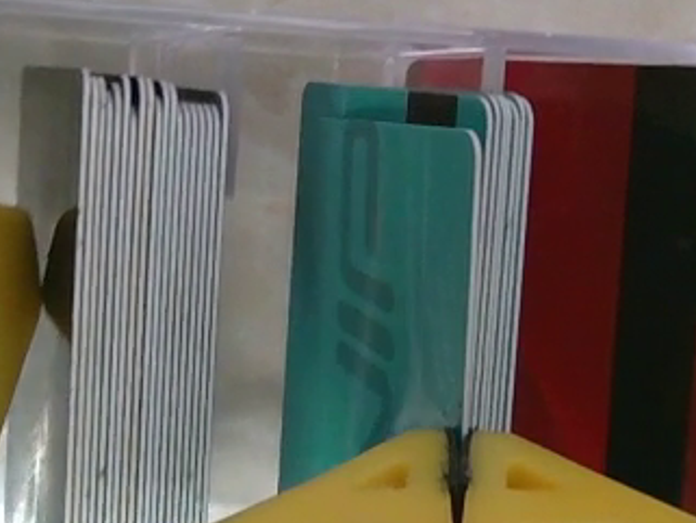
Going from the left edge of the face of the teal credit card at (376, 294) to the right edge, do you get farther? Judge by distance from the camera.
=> no
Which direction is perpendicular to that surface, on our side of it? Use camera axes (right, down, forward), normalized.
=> x=-0.80, y=0.05, z=-0.60
